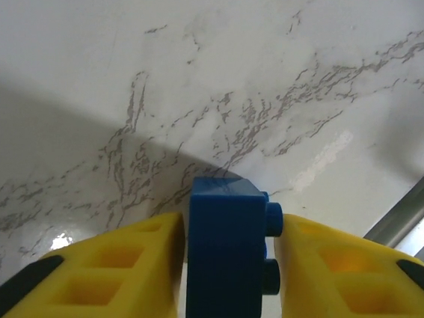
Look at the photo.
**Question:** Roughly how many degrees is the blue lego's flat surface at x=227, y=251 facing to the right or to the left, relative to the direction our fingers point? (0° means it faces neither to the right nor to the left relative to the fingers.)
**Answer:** 6° right

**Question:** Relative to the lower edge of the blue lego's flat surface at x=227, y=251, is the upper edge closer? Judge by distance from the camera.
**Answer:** yes

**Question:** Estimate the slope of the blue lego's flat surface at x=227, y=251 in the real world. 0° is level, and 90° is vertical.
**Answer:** 1°

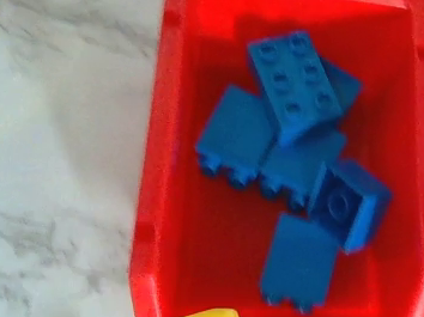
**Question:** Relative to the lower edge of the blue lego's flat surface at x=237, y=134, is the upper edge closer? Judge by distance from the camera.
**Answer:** no

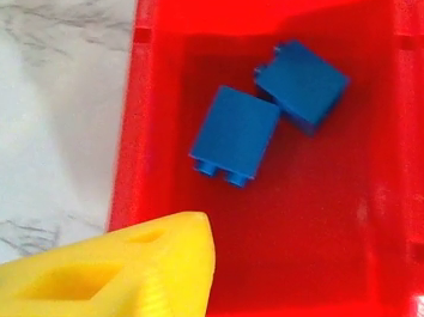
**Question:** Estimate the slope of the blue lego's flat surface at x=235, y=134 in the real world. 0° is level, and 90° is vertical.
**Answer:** 2°

